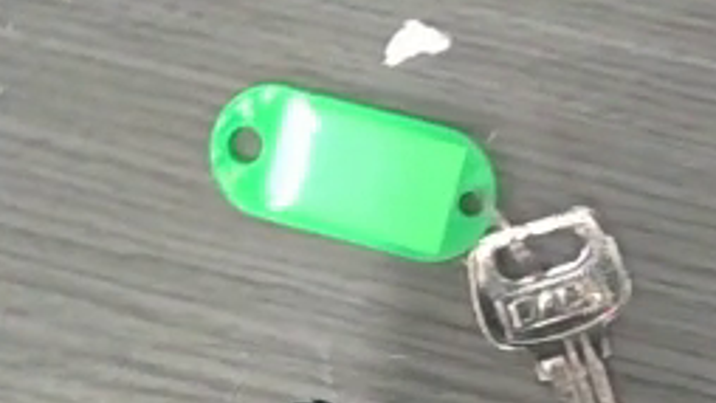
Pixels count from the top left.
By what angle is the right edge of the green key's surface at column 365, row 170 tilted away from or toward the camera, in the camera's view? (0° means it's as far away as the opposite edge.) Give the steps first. Normal (right, down, forward): x=-0.24, y=0.00, z=-0.97
Result: 14 degrees toward the camera
